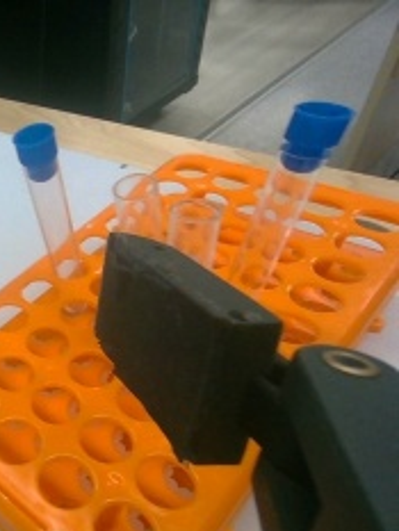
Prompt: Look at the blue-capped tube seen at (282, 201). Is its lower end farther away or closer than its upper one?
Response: Farther away.

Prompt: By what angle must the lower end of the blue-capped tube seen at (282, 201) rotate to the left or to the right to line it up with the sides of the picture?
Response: Turn it 24 degrees to the right.

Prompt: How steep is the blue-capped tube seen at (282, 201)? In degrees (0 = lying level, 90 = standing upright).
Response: 86 degrees.

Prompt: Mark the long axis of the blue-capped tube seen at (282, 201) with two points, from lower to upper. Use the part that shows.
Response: (243, 288) and (326, 102)

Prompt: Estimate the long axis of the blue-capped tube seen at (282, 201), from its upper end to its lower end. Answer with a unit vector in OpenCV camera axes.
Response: [-0.22, 0.75, 0.62]

